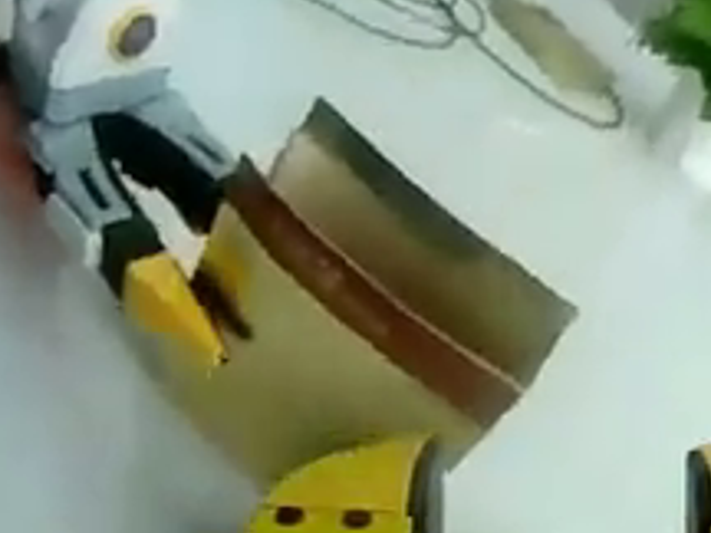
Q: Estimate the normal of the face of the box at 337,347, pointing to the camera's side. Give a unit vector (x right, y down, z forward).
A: [-0.55, 0.40, -0.73]
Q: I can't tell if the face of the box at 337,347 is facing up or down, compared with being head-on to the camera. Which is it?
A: down
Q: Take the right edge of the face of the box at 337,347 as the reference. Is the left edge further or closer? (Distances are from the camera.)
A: further
